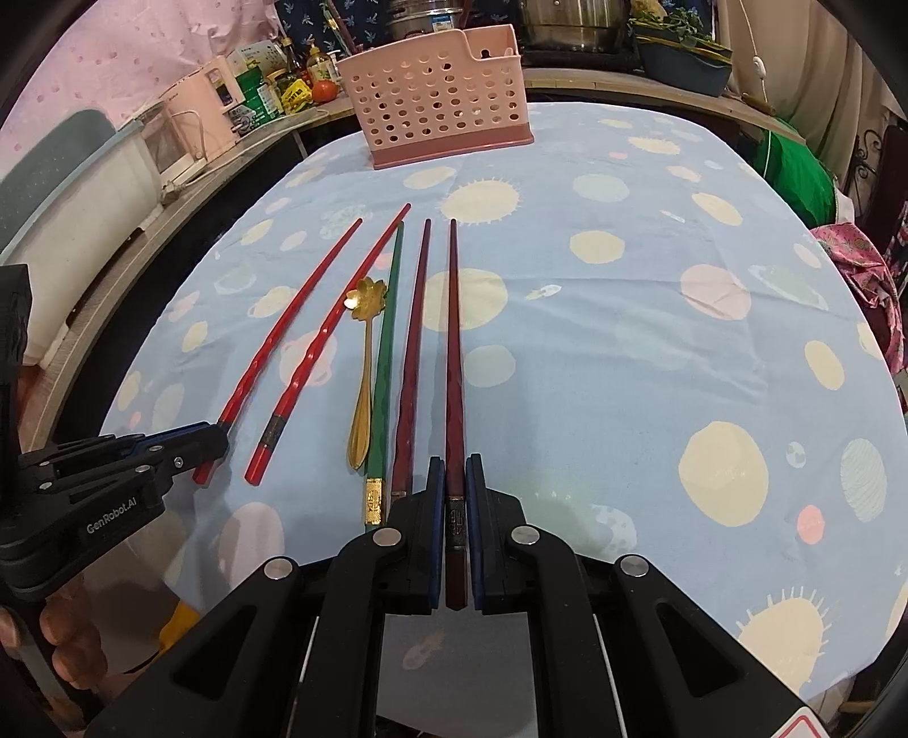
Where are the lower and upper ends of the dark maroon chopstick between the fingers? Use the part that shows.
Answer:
(457, 609) and (452, 219)
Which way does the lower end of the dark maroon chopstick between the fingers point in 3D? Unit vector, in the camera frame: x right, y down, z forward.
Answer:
(0.01, 0.75, -0.67)
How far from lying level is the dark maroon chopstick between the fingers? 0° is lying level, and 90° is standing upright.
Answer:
6°
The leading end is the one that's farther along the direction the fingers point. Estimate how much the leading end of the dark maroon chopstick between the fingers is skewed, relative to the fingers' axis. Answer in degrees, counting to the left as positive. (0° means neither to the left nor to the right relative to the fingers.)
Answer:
1
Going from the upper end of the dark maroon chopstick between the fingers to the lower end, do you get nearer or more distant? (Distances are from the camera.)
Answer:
nearer
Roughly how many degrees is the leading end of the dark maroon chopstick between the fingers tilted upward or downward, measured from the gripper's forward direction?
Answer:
35° up
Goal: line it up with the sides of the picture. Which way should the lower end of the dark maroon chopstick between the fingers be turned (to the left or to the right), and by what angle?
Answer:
turn it 1° left
